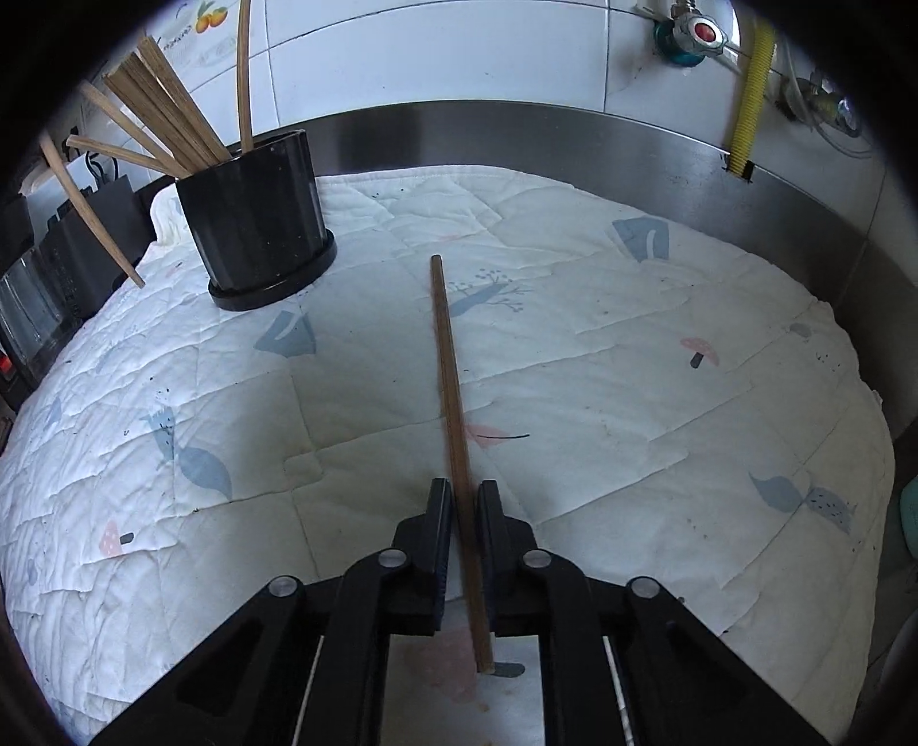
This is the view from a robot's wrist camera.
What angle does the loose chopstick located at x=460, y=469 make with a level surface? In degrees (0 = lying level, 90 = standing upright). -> 1 deg
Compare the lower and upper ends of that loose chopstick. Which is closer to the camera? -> lower
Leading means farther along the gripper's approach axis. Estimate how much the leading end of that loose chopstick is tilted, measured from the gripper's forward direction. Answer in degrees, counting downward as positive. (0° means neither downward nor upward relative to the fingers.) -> -35
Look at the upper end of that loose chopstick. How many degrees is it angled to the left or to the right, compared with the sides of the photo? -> left by 7 deg
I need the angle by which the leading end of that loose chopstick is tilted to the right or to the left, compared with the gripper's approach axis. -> left by 7 deg
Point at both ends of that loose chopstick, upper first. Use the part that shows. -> x=436, y=254 and x=485, y=681
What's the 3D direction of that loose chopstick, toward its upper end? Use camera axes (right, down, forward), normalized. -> [-0.10, -0.71, 0.70]
